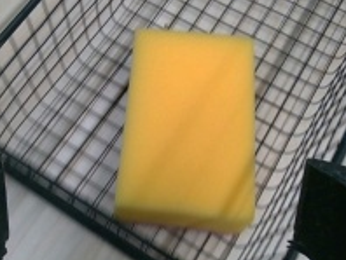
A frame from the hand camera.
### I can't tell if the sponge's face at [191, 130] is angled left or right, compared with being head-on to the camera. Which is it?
right

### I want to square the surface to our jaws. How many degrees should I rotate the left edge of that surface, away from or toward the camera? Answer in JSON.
{"turn": "toward", "degrees": 1}

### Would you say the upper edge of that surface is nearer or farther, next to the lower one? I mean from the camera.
farther

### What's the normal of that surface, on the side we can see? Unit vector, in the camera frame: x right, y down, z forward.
(0.11, -0.39, -0.92)

